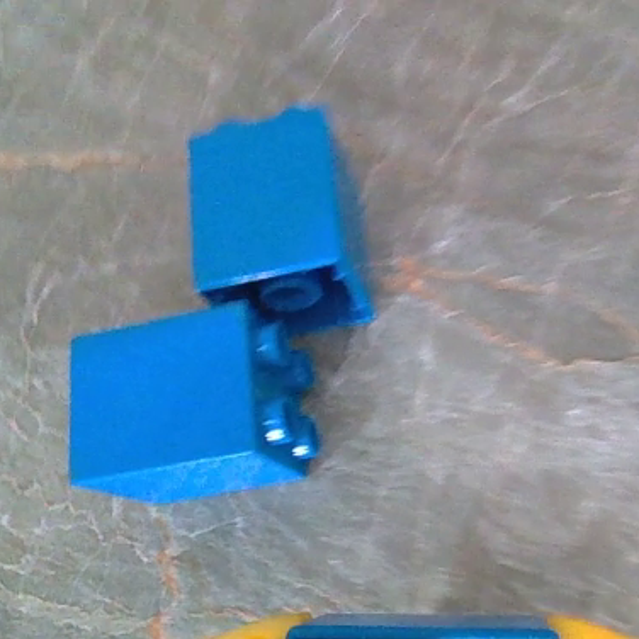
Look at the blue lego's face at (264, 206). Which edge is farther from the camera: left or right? The left edge
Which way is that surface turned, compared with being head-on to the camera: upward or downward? Upward
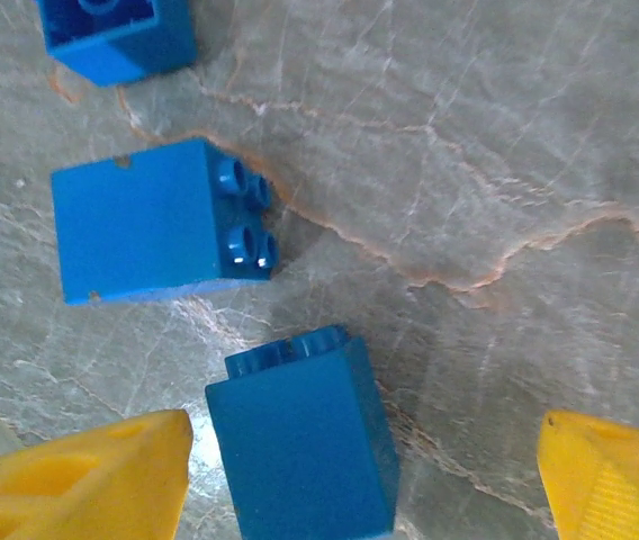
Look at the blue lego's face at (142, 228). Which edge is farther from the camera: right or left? The left edge
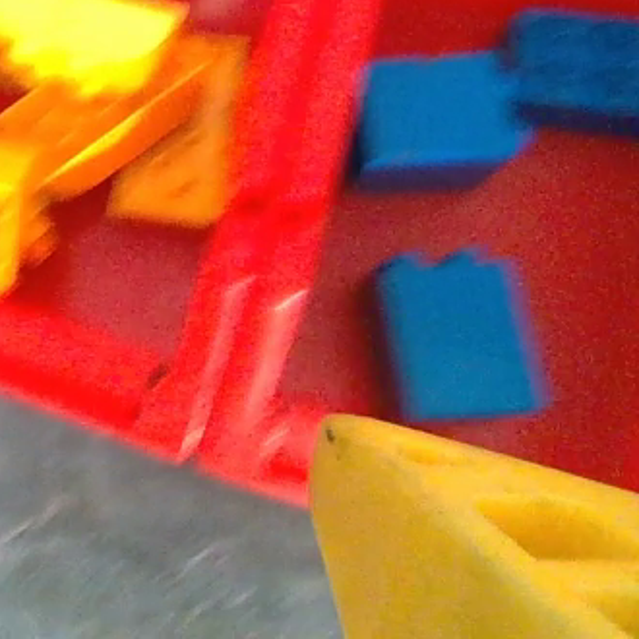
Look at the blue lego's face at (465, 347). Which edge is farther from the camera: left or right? The right edge
